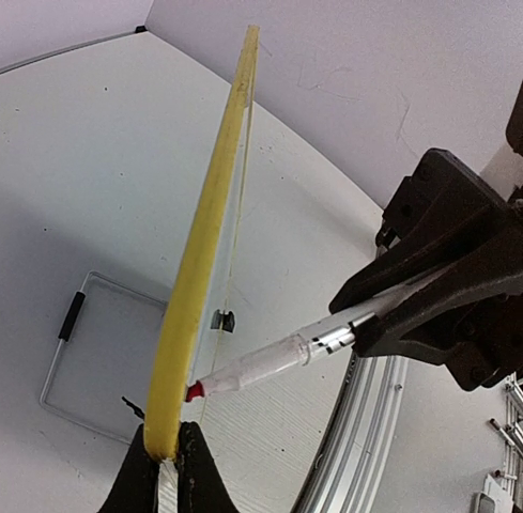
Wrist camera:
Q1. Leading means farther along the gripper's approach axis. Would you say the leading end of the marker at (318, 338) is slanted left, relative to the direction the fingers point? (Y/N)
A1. N

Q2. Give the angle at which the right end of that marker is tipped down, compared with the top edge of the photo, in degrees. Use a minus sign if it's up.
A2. -27

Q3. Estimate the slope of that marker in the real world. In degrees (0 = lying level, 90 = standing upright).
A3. 17°

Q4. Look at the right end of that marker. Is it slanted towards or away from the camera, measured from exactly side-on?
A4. away

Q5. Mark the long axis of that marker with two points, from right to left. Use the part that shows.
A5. (446, 265) and (184, 398)

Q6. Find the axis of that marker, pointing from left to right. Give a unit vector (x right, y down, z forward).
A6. x=0.84, y=-0.29, z=0.46

